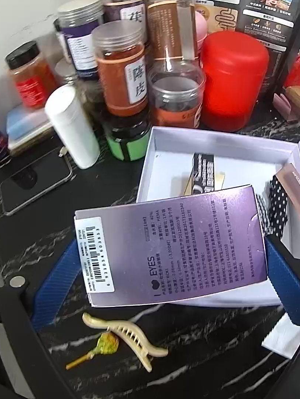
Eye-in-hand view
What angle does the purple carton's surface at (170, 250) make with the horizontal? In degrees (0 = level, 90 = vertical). 15°
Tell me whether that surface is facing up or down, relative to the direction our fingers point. Up
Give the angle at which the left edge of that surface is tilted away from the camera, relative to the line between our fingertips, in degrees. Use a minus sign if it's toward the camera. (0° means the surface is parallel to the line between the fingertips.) -1
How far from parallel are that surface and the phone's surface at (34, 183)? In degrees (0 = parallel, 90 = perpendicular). 16°
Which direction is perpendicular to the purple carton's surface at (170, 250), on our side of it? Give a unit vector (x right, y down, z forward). [-0.06, -0.12, -0.99]
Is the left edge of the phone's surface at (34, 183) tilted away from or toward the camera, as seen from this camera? Away
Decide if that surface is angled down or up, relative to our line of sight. Up
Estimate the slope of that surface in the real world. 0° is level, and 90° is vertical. 1°
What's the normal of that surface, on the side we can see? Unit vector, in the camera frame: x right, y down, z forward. [-0.09, -0.39, -0.92]
